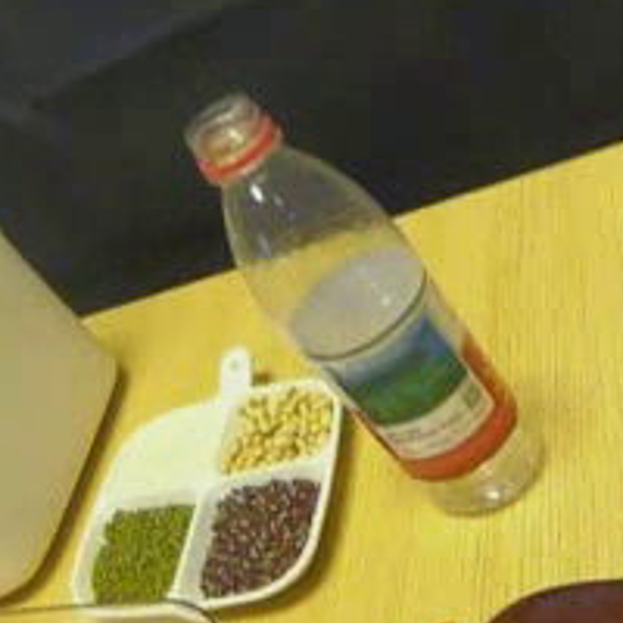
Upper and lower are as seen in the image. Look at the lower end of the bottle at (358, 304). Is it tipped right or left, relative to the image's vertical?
right
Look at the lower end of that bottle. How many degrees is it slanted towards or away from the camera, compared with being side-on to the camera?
25° away from the camera
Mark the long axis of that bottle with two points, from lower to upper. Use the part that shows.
(519, 495) and (205, 108)
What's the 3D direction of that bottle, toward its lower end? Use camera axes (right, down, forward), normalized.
x=0.55, y=0.75, z=0.37
